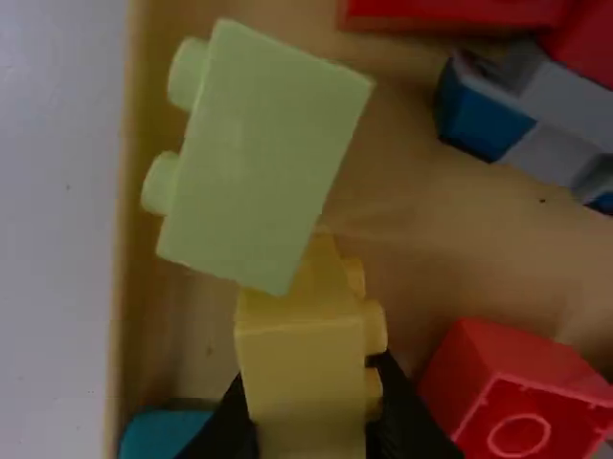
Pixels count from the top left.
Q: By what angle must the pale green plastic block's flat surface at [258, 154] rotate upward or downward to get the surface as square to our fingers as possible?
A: Turn it downward by 5 degrees
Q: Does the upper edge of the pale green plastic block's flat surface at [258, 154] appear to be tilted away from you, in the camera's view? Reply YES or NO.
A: NO
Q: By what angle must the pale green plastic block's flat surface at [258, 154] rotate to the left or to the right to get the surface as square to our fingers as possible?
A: 0 degrees
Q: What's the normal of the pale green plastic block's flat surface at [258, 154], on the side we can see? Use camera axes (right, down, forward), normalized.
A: (-0.02, 0.36, -0.93)
